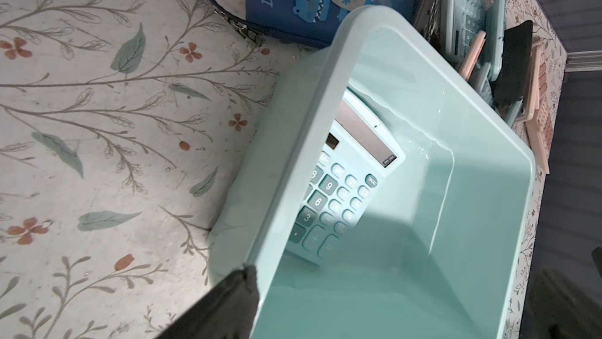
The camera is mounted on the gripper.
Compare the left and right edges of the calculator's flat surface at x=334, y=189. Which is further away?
right
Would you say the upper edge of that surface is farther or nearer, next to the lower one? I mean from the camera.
nearer
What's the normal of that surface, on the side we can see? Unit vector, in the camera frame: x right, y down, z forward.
[0.35, 0.29, -0.89]
